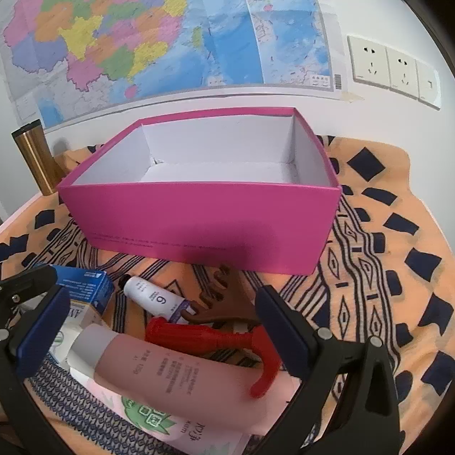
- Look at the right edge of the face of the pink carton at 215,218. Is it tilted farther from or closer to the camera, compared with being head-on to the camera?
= closer to the camera
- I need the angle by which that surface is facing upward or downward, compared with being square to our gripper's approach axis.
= downward by 32 degrees
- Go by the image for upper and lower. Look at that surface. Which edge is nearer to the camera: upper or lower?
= the upper edge
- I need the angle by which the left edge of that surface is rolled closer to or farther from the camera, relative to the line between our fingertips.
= farther from the camera by 22 degrees
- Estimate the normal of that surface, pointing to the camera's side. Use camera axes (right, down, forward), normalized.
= [-0.16, 0.68, -0.71]
